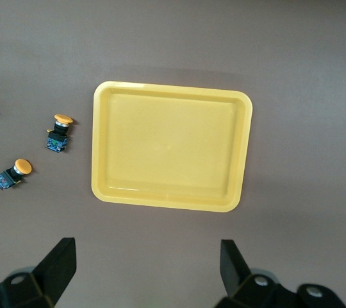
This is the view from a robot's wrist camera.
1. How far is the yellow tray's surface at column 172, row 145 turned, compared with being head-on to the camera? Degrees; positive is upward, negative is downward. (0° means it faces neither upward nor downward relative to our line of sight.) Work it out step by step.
Normal (right, down, forward): (-0.01, 0.17, -0.99)
Result: -8
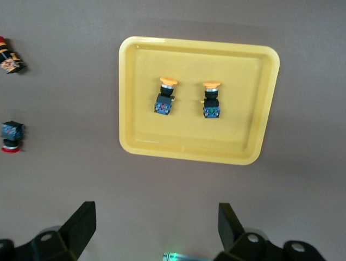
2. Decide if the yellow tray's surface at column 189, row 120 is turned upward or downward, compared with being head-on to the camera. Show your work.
Normal (right, down, forward): (-0.08, 0.30, -0.95)
Result: Down
